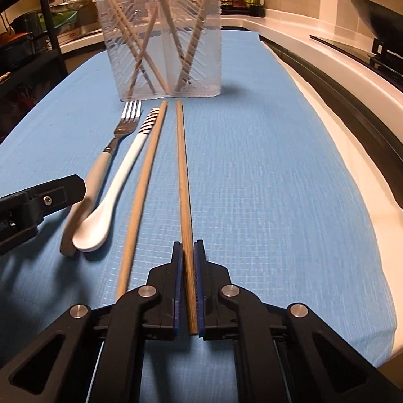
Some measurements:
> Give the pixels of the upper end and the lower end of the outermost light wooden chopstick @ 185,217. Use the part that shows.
178,100 and 193,334
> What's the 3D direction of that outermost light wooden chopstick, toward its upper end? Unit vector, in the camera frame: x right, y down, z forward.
(-0.10, -0.77, 0.63)
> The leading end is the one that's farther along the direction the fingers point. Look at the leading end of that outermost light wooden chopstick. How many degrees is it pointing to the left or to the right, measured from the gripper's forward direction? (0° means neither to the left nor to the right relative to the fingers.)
to the left by 4°
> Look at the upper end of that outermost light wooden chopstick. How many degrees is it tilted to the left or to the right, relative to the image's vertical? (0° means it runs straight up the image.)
to the left by 4°
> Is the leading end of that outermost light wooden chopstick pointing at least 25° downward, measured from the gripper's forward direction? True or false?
false
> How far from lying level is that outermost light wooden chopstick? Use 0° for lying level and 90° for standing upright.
1°
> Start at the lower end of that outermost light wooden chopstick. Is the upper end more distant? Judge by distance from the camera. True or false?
true
